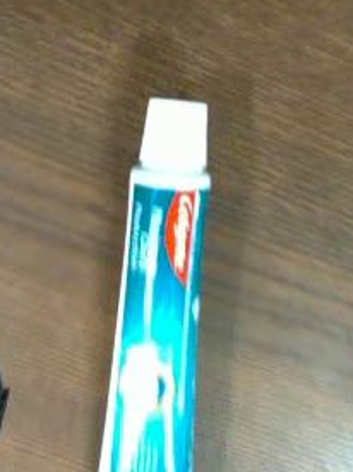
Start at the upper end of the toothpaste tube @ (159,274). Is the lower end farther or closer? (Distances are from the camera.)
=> Farther
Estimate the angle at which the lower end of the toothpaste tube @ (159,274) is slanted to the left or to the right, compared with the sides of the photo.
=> Left by 4 deg
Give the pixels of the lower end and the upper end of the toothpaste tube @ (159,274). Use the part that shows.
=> (146,471) and (170,99)
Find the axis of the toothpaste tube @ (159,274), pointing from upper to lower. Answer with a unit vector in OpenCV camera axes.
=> [-0.06, 0.98, 0.20]
